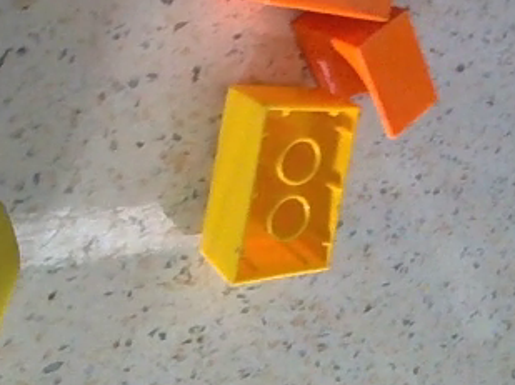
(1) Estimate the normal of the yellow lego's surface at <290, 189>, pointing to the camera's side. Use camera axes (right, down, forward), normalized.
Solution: x=0.45, y=0.39, z=-0.80
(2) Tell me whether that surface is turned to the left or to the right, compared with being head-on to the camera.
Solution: right
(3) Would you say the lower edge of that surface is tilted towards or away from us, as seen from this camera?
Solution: away
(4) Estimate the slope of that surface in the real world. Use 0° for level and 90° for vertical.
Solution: 3°
